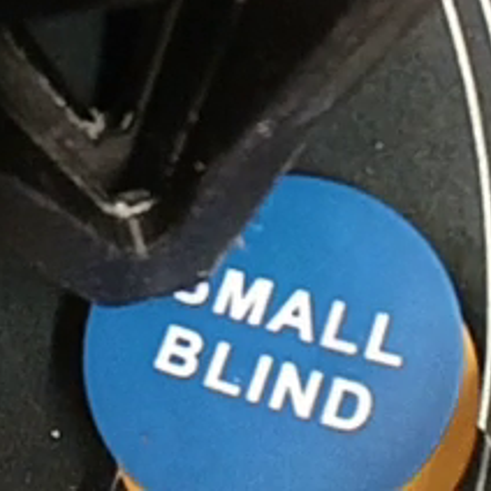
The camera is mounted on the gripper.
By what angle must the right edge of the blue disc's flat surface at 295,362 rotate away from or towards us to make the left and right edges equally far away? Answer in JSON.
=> {"turn": "away", "degrees": 1}
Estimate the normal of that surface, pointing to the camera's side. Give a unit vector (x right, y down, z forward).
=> [-0.08, -0.18, -0.98]
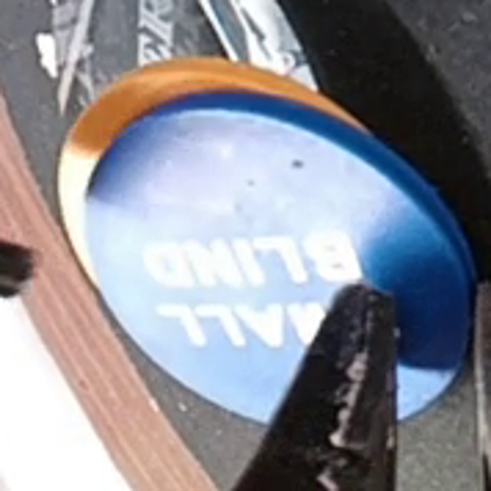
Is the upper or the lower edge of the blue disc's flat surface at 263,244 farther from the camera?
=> lower
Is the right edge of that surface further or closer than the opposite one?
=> closer
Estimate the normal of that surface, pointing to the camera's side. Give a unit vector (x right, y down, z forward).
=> [-0.42, 0.54, -0.73]
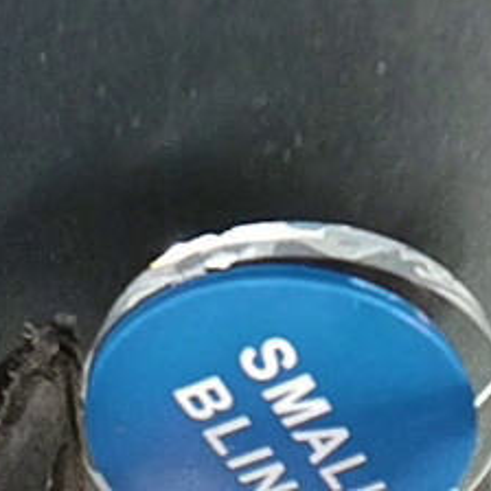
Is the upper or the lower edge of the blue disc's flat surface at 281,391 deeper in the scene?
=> lower
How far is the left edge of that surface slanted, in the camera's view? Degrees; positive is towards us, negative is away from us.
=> -2
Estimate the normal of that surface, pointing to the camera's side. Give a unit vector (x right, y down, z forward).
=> [-0.07, 0.40, -0.91]
